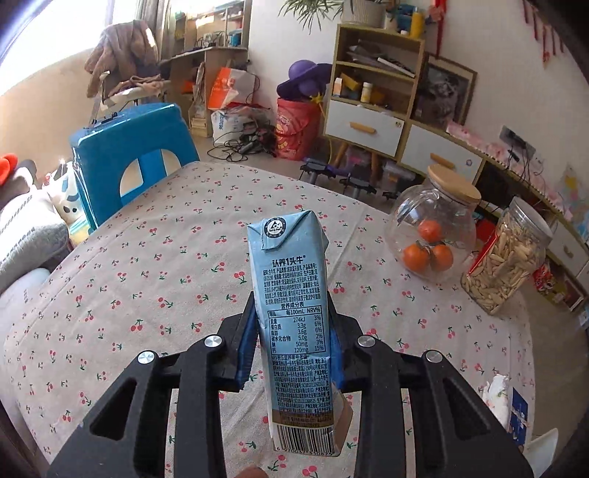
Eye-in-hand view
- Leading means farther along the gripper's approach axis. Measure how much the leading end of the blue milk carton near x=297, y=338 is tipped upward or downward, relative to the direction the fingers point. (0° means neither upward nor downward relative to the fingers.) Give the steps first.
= Ends: upper x=282, y=213; lower x=311, y=459
Axis, lower to upper (right, down, forward): [-0.12, -0.95, 0.29]
Fingers: [-0.03, -0.25, 0.97]
Result: Up by 58 deg
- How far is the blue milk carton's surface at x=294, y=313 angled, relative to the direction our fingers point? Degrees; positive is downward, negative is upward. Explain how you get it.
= Normal (right, down, forward): [-0.22, -0.25, -0.94]
Fingers: [-0.03, -0.25, 0.97]
Result: -29
